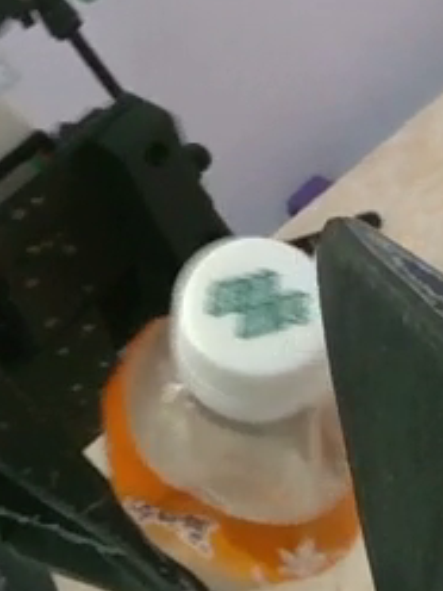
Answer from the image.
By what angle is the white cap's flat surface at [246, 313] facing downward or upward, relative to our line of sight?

29° up

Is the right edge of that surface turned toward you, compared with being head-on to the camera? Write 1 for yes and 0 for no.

1

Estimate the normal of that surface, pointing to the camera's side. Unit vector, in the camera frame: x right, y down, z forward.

(-0.18, -0.49, -0.86)

